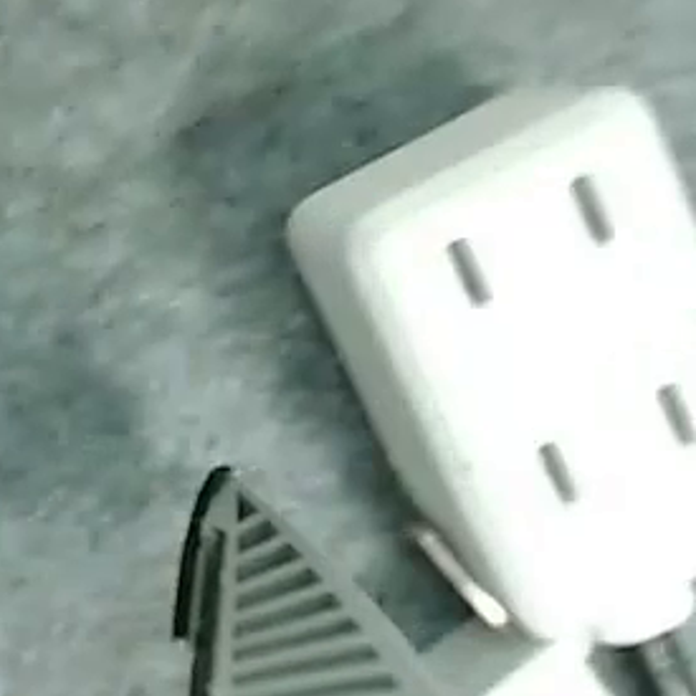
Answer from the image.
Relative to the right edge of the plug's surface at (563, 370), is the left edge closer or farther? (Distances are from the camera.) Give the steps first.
Normal (right, down, forward): [0.31, 0.21, -0.92]
Result: closer
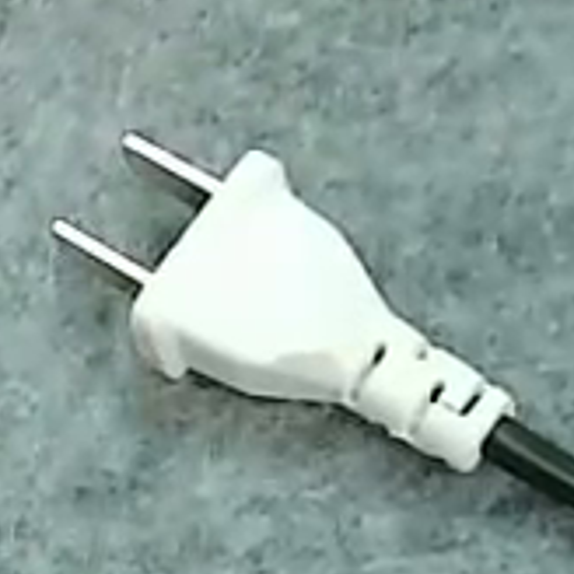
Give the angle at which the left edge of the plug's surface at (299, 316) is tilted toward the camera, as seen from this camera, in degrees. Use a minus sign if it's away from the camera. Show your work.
Normal (right, down, forward): [-0.02, -0.36, -0.93]
Result: -1
